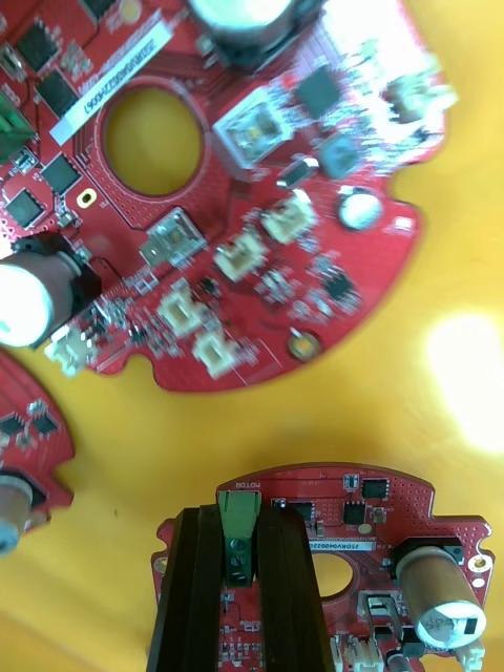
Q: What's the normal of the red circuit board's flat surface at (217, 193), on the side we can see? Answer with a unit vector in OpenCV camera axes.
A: (-0.06, 0.41, -0.91)
